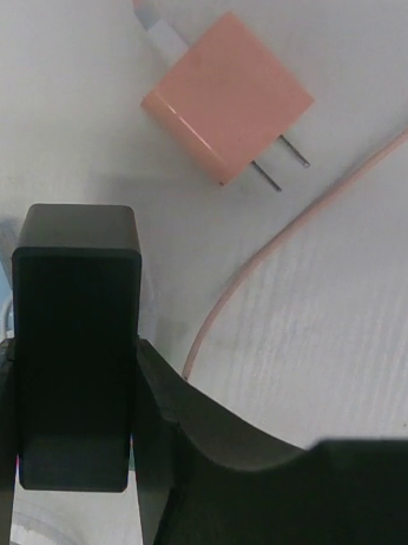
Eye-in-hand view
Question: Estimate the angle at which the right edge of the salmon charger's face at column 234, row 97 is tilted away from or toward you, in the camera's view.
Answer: 8 deg away

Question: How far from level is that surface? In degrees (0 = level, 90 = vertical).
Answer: 2 deg

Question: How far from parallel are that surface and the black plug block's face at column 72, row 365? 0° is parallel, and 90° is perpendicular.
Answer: 12 deg

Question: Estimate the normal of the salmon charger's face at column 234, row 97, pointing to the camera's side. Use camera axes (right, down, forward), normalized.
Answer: x=0.10, y=0.12, z=-0.99

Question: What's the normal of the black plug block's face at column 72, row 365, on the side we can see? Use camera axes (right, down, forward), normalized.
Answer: x=0.19, y=0.30, z=-0.93

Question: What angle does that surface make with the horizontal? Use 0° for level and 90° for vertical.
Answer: 12 deg

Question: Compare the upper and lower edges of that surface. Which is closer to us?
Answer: upper

